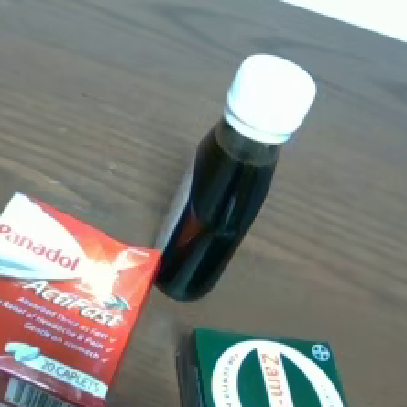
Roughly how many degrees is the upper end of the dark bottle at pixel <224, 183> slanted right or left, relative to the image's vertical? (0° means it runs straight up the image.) 26 deg right.
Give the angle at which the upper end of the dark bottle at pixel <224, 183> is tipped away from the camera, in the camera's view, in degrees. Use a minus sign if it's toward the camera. -28
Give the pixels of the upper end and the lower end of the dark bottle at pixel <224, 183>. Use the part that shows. <285, 59> and <168, 295>
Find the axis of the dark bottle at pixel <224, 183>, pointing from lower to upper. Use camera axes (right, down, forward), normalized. x=0.37, y=-0.79, z=-0.49
